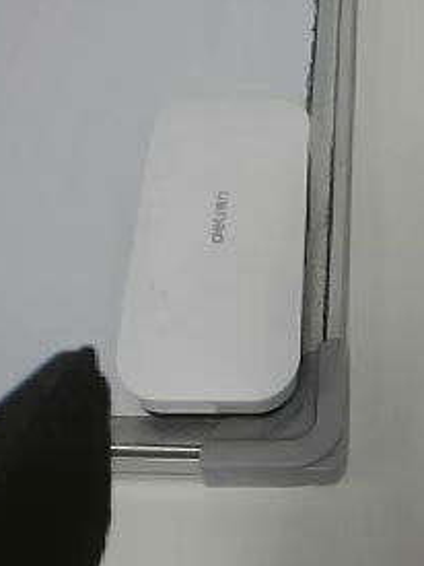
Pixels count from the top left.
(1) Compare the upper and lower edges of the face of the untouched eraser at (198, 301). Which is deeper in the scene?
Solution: Upper
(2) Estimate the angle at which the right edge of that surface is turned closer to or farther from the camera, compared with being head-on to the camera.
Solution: Closer by 10°
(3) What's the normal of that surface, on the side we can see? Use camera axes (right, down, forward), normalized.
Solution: (-0.13, -0.60, -0.79)
